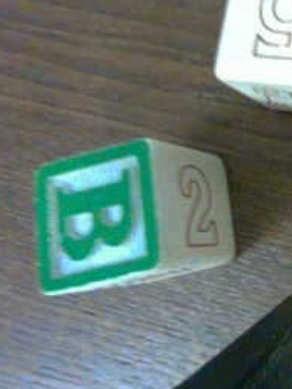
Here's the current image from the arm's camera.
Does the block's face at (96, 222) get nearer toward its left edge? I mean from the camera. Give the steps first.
Normal (right, down, forward): x=-0.61, y=-0.06, z=-0.79
Result: Nope

